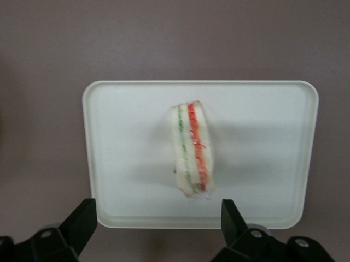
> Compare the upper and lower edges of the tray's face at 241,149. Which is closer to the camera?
The upper edge.
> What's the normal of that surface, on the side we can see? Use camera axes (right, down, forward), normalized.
(-0.02, 0.20, -0.98)
